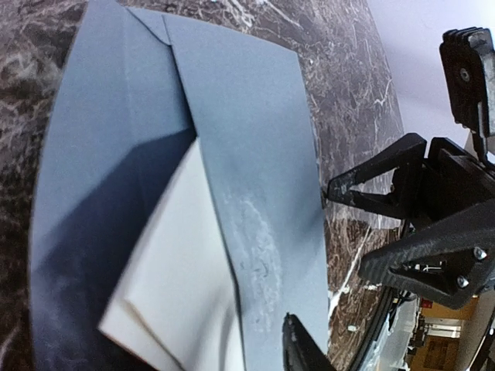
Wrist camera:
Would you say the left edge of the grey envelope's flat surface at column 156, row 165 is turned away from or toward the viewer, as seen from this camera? Toward the viewer.
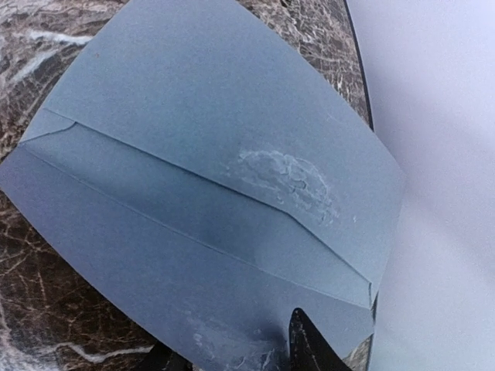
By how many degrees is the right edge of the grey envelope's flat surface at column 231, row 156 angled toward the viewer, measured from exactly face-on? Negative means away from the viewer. -29
